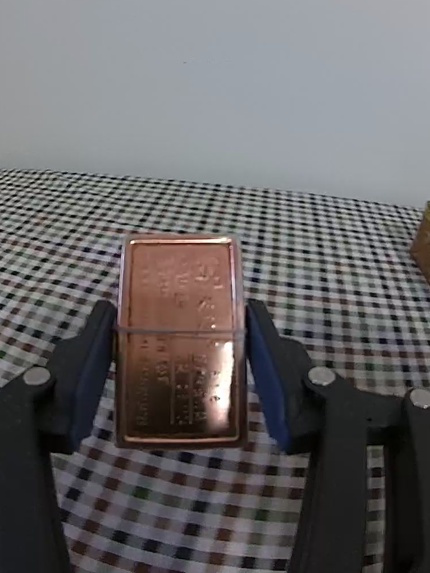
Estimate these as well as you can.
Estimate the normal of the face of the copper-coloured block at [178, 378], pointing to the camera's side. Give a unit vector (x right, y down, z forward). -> (0.05, -0.25, -0.97)
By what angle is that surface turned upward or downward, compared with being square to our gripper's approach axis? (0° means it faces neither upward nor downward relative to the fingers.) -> 41° up
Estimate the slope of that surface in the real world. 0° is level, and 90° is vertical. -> 35°
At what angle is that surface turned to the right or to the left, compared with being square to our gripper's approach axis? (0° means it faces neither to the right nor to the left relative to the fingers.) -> 4° left
